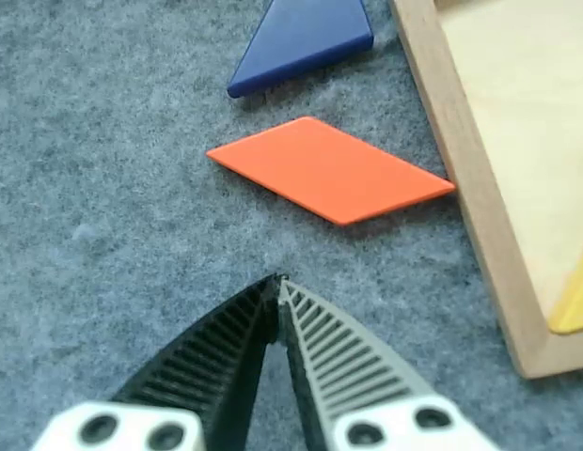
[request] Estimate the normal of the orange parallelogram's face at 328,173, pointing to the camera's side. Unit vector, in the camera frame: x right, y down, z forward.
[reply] (-0.17, -0.04, -0.98)
